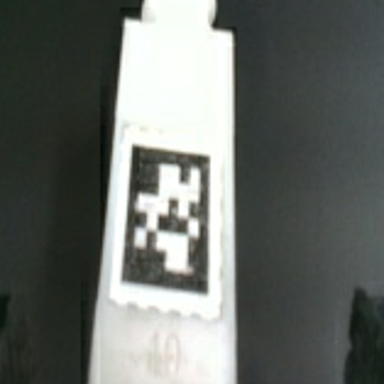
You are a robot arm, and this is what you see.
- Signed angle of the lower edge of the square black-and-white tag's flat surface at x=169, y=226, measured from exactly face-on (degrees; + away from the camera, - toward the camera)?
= -23
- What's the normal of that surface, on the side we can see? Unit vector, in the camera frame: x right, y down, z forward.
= [0.07, -0.43, -0.90]
